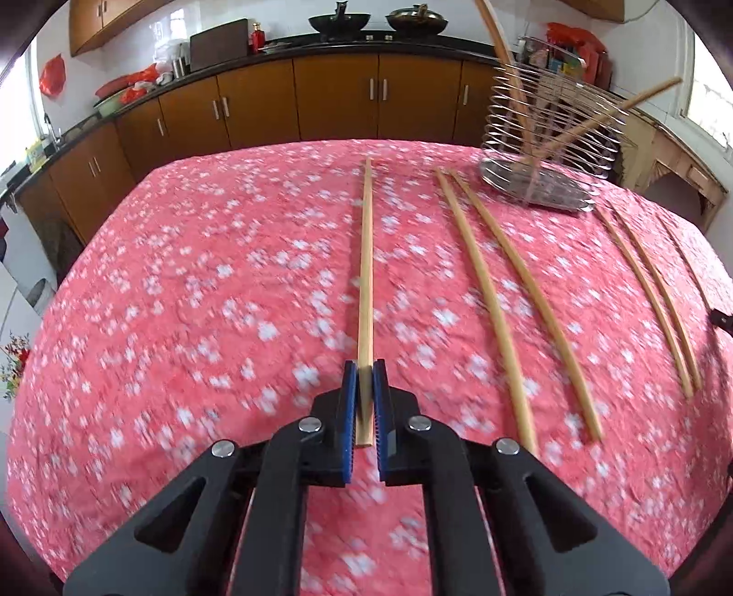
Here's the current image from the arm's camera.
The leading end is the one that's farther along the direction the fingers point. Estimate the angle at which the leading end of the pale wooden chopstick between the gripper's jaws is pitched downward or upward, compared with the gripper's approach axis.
up by 36°
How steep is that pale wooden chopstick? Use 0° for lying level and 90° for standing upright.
0°
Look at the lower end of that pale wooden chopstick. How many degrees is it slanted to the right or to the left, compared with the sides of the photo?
left by 1°
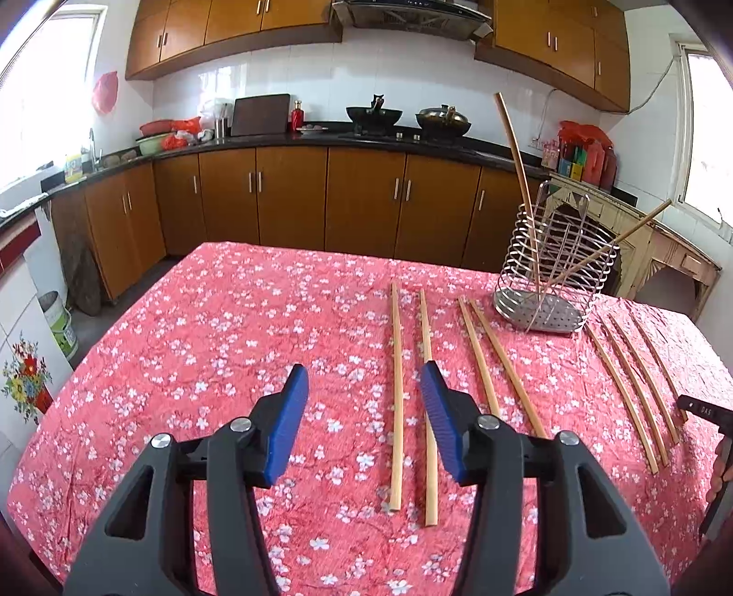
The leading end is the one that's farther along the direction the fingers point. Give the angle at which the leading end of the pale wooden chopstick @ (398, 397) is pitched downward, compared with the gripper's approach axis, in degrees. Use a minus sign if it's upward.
-18
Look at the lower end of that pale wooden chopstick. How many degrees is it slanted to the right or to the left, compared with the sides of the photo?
0°
